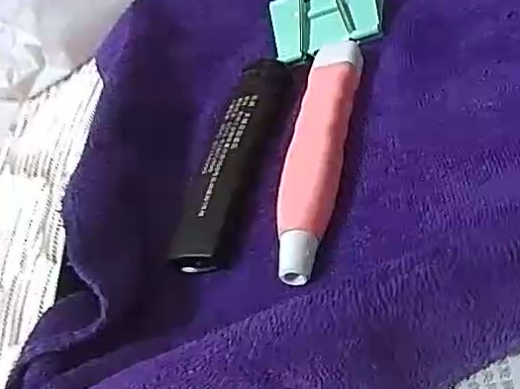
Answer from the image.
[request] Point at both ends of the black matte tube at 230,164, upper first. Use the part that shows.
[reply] 281,58 and 189,274
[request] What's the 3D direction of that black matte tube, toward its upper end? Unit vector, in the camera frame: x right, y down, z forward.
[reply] [0.30, -0.80, 0.53]
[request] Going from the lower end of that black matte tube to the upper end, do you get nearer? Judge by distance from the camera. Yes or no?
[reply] No
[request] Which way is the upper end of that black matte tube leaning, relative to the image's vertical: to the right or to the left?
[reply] Right
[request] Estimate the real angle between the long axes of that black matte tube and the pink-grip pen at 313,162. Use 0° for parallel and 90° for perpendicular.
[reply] 7°
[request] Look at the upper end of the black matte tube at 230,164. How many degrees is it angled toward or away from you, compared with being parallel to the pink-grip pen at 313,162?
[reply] 2° toward
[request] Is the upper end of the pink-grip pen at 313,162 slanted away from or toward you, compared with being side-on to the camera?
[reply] Away
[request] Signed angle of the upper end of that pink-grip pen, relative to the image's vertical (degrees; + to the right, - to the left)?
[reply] 13
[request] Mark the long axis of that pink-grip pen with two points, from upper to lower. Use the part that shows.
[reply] 346,41 and 291,286
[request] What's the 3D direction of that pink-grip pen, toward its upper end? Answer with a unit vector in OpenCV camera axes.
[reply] [0.19, -0.81, 0.56]
